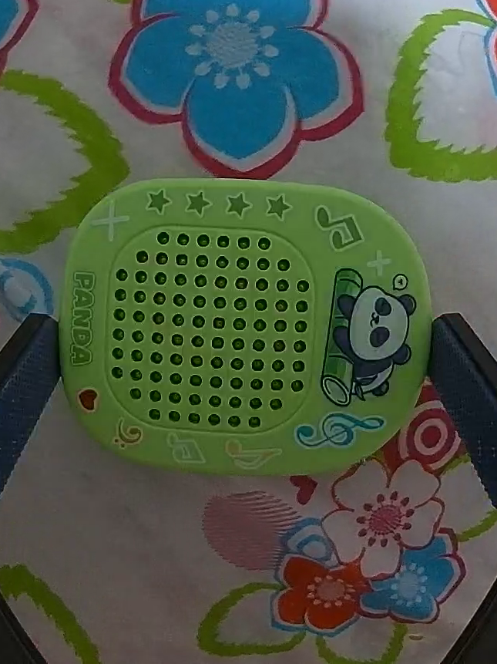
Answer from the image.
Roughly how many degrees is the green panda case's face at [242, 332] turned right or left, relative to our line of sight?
1 deg left

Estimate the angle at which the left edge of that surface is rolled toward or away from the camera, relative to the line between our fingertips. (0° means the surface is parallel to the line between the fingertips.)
1 deg away from the camera

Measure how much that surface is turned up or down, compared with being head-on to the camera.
6 deg down

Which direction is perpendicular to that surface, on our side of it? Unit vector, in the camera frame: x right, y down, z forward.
(0.00, 0.11, -0.99)

